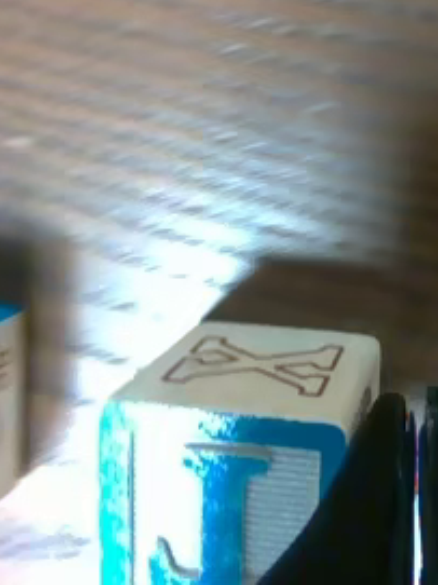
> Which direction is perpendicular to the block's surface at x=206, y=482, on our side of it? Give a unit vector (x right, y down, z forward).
(-0.33, 0.22, -0.92)
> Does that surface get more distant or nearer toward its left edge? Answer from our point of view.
more distant
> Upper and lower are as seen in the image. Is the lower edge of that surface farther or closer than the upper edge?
farther
